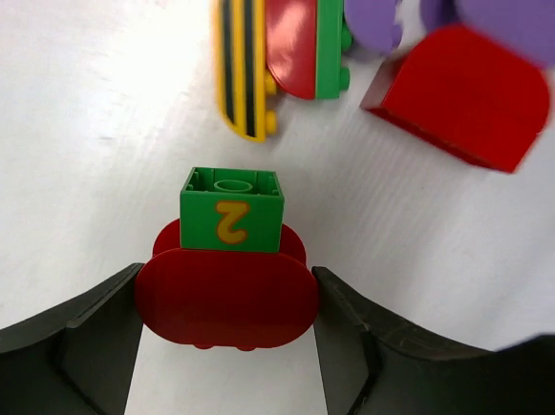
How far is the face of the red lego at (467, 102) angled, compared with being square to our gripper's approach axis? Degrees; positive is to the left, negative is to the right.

1

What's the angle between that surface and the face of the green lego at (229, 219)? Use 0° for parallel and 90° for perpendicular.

8°

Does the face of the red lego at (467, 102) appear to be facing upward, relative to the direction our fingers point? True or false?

True

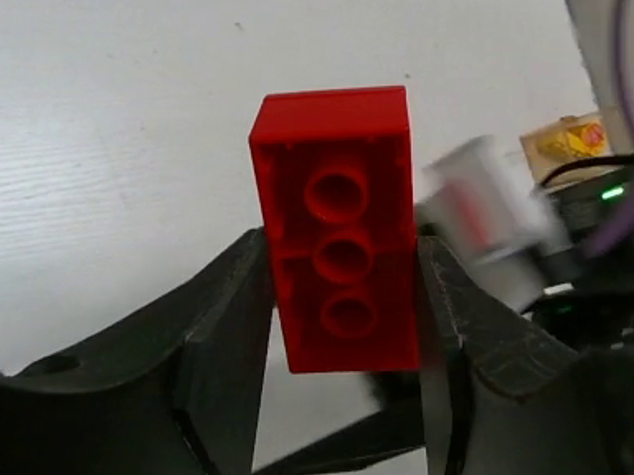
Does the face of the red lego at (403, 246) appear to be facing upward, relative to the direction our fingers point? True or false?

True

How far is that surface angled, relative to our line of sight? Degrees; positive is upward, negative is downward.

-33

